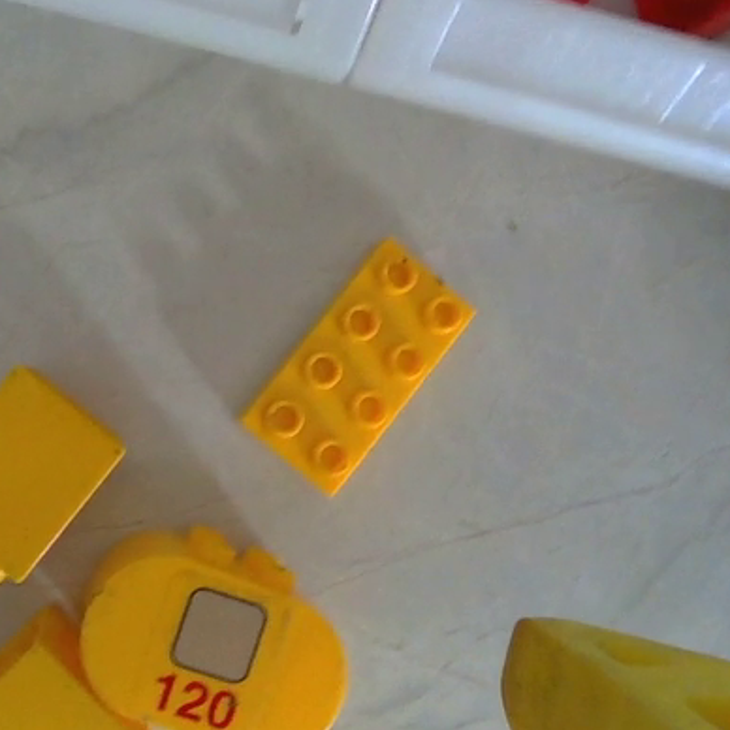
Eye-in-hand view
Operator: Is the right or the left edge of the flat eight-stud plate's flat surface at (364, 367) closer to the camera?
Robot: the left edge
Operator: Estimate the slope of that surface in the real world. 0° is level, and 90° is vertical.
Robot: 3 degrees
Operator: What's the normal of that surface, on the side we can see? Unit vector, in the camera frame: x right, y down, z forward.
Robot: x=0.30, y=-0.04, z=-0.95
